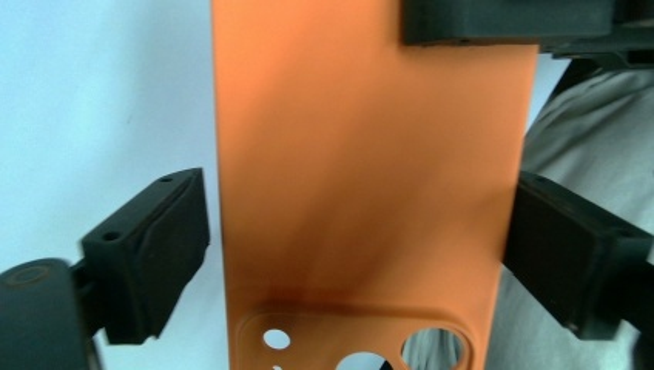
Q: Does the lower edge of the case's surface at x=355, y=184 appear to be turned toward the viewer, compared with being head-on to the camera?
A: no
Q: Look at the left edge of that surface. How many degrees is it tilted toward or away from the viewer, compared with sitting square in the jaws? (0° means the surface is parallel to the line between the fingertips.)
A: 2 degrees away
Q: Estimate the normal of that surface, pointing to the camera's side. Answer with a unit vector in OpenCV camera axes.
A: (-0.03, 0.25, -0.97)
